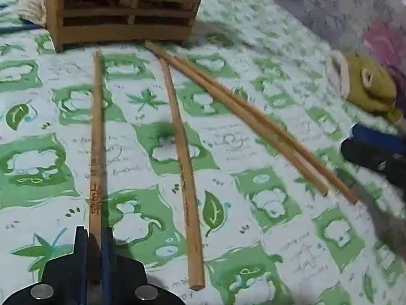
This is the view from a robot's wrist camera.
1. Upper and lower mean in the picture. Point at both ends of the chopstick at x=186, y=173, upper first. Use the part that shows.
x=164, y=57 and x=197, y=290
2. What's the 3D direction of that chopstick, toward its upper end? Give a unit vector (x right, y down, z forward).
(-0.17, -0.74, 0.66)
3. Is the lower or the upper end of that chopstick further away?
Upper
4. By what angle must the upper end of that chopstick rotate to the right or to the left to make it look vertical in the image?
Turn it right by 8°
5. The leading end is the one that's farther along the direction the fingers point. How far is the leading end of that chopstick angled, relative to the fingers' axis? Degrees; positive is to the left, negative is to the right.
-6
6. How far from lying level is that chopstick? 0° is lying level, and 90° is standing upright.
1°
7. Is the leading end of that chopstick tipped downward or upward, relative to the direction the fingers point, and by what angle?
Up by 35°
